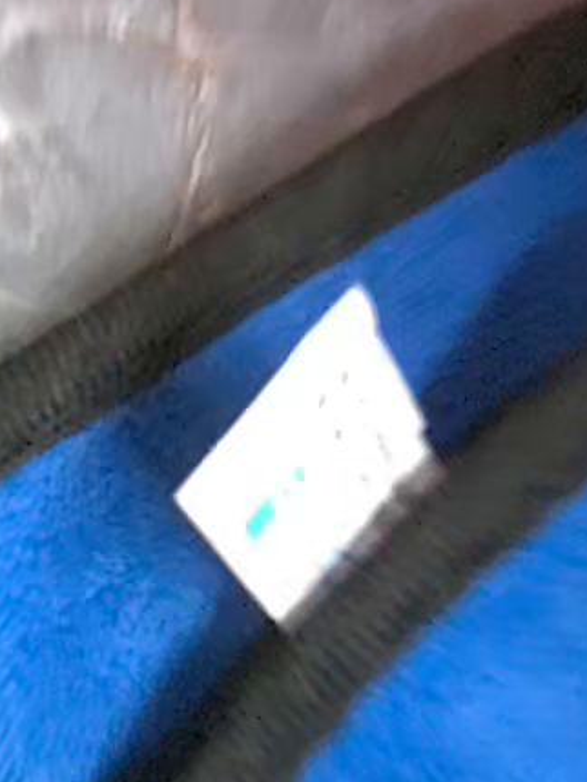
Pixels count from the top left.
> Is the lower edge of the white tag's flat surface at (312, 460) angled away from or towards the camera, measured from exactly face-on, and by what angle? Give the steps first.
Normal (right, down, forward): x=0.39, y=-0.21, z=-0.90
Result: Towards the camera by 10 degrees
